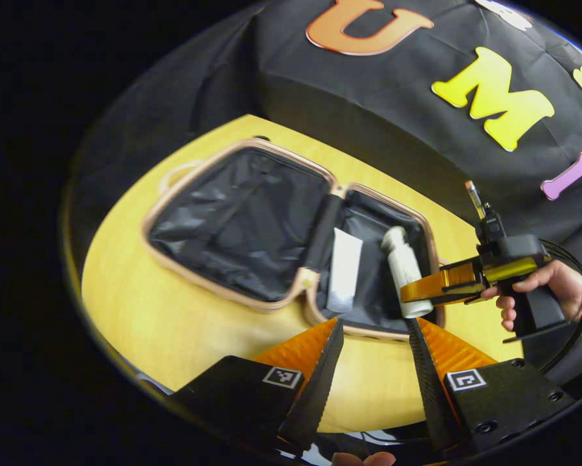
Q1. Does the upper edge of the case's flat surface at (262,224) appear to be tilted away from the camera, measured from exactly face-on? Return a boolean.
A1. true

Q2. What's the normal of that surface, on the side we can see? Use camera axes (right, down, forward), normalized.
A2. (0.22, -0.51, -0.83)

